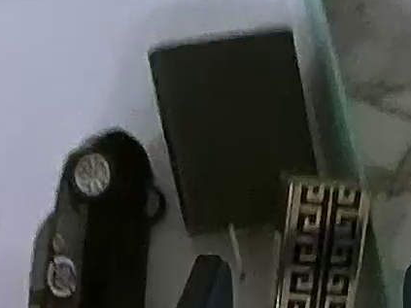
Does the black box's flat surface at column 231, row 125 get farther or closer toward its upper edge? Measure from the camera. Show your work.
Normal (right, down, forward): x=0.02, y=-0.20, z=-0.98
Result: Farther.
